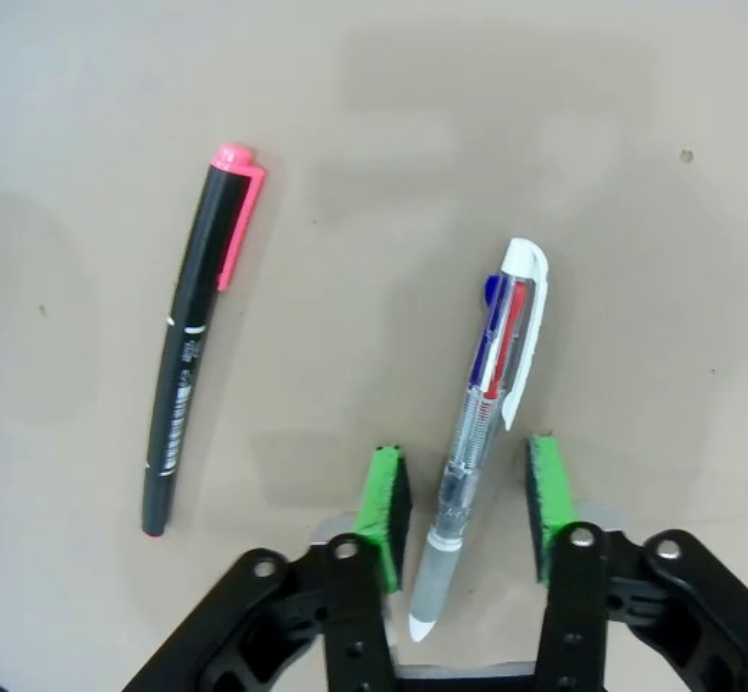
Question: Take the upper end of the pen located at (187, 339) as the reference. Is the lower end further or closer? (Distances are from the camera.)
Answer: Further.

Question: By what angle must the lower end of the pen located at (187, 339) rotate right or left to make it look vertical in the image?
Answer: Turn it 13 deg right.

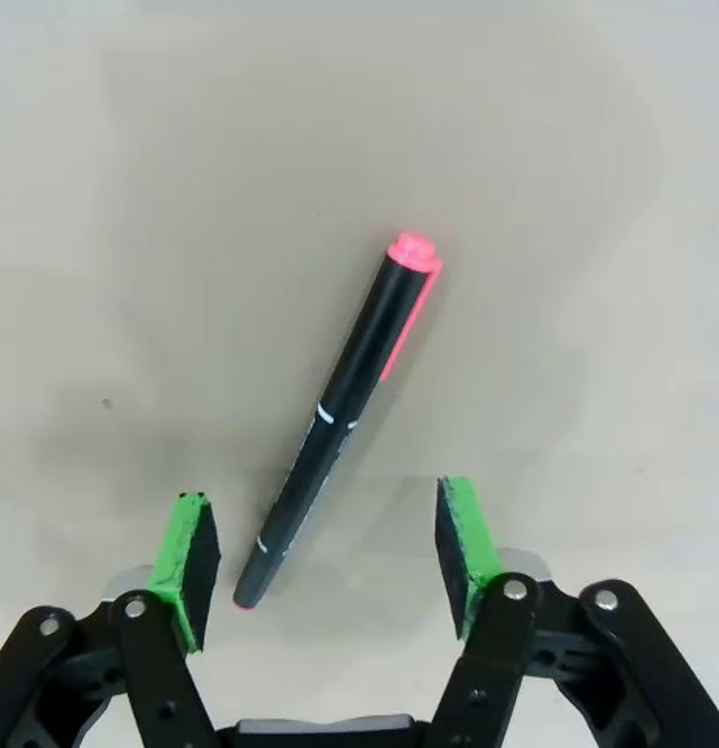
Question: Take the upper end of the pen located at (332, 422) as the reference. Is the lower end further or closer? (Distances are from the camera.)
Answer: Further.

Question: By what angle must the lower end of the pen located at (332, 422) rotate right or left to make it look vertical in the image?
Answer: Turn it 26 deg right.

